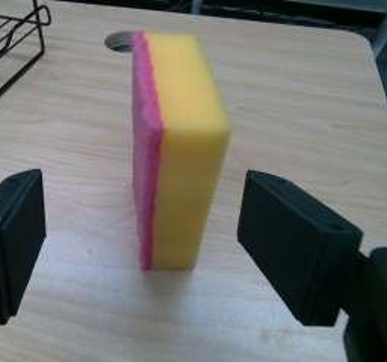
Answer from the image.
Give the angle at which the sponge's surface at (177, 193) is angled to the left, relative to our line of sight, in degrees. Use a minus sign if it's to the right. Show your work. Normal (right, down, forward): [0.13, 0.75, -0.64]
Result: -9
